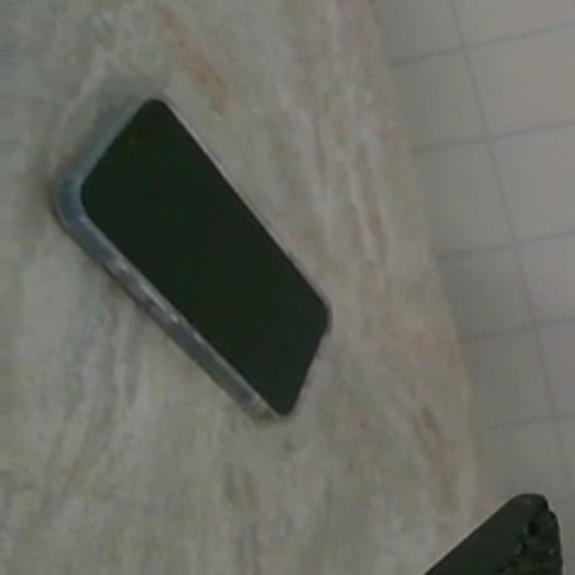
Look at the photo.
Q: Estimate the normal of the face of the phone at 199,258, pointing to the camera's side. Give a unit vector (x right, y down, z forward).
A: (0.81, -0.15, -0.57)
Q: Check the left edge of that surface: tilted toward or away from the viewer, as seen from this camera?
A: Toward.
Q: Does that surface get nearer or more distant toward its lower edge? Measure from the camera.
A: Nearer.
